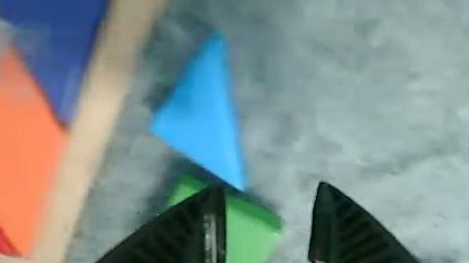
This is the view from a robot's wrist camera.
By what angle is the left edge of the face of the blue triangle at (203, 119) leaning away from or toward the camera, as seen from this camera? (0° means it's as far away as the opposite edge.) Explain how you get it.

Normal (right, down, forward): x=-0.07, y=0.45, z=-0.89
Result: Away by 8°.

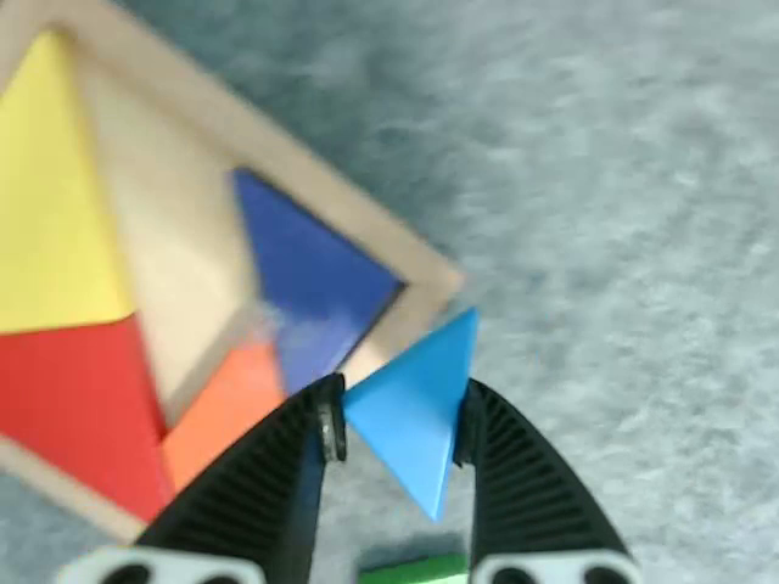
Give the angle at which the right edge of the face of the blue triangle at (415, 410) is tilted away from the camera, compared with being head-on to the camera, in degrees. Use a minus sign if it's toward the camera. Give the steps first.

Normal (right, down, forward): x=0.00, y=0.01, z=-1.00
Result: 3

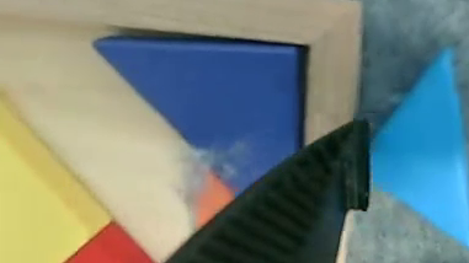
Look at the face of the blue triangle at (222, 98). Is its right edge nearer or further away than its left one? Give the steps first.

Normal (right, down, forward): x=-0.39, y=0.33, z=-0.86
Result: Nearer.

